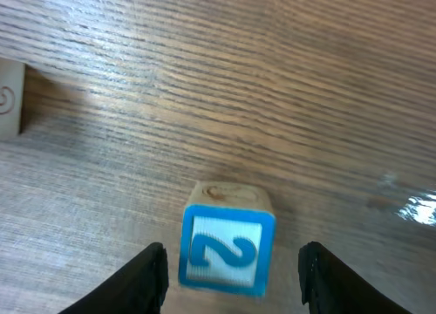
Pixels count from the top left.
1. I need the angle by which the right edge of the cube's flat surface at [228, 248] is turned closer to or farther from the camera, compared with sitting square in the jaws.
0°
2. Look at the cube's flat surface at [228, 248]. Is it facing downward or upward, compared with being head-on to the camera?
downward
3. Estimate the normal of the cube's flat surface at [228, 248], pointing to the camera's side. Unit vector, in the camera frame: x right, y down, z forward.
(-0.07, 0.14, -0.99)
